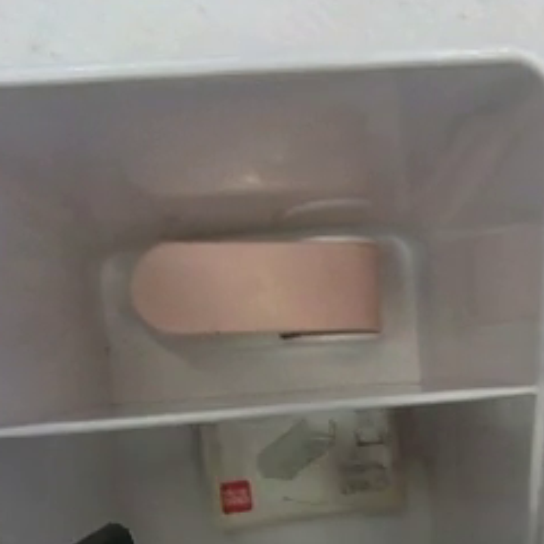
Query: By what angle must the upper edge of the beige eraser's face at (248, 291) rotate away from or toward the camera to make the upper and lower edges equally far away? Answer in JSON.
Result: {"turn": "toward", "degrees": 3}
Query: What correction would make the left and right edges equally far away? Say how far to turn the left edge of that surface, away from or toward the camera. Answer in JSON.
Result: {"turn": "away", "degrees": 11}
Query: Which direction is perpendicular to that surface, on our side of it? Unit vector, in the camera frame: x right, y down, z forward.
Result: x=0.22, y=-0.06, z=-0.97
